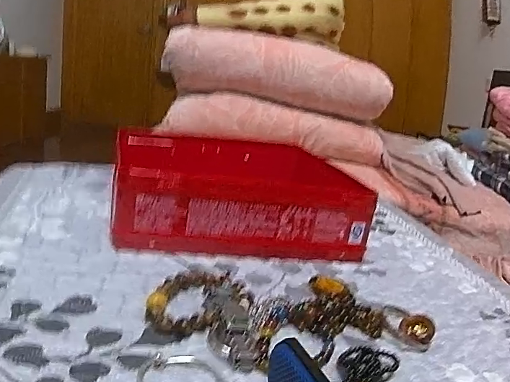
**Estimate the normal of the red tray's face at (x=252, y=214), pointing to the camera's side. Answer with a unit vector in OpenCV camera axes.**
x=0.29, y=0.27, z=-0.92

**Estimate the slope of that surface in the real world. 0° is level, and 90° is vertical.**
90°

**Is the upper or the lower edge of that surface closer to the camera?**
upper

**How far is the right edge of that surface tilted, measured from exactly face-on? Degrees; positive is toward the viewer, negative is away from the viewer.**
-17

